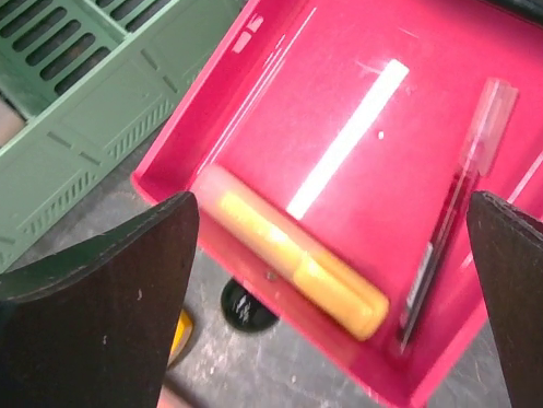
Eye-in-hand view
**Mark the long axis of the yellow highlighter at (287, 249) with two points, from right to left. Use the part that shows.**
(380, 323) and (196, 176)

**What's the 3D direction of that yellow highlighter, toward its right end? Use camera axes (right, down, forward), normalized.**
[0.75, 0.59, -0.31]

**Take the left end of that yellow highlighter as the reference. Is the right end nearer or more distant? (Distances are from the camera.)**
nearer

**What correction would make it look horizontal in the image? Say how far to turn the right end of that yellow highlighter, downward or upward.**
turn it 39° up

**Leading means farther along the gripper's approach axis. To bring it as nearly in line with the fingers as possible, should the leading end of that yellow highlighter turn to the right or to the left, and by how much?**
turn it 53° right

